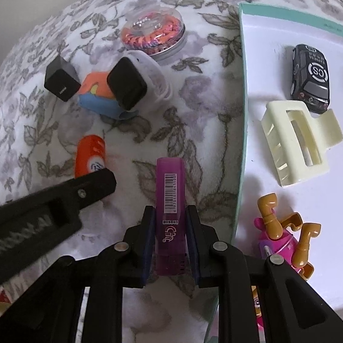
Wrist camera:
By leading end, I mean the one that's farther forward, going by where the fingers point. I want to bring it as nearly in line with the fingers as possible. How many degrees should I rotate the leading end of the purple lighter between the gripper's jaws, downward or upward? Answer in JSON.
{"turn": "down", "degrees": 59}
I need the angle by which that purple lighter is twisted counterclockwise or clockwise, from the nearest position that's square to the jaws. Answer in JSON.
{"direction": "CCW", "degrees": 2}
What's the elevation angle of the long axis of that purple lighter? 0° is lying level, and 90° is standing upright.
2°
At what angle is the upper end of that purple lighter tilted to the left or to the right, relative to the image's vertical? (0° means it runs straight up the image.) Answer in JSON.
{"direction": "left", "degrees": 1}
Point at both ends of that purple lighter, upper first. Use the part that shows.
column 169, row 157 and column 171, row 275
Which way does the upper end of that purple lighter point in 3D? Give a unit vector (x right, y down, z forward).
(-0.03, -0.97, 0.24)
